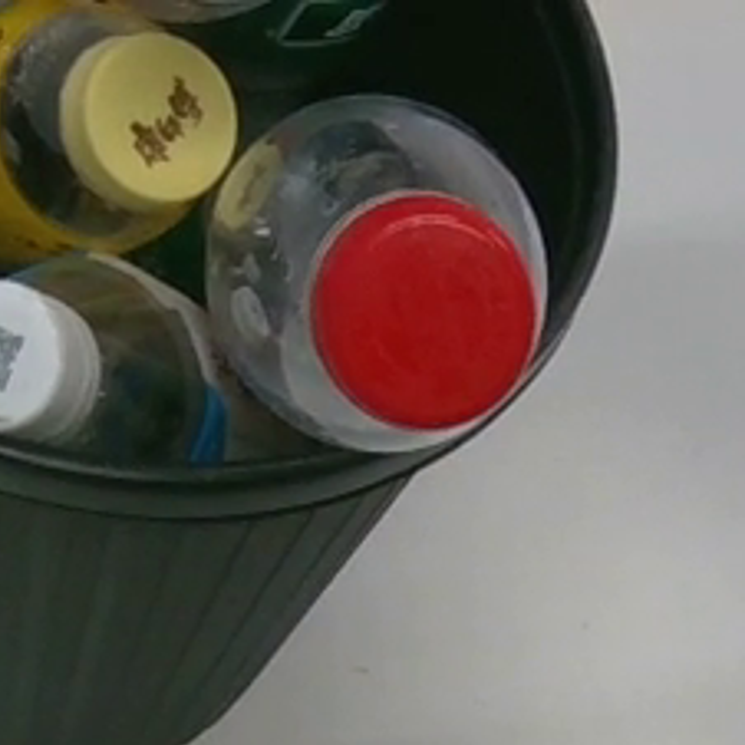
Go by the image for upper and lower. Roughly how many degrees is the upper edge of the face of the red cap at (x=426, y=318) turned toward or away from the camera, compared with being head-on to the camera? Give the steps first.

Normal (right, down, forward): [0.07, 0.00, -1.00]
Result: Away by 2°

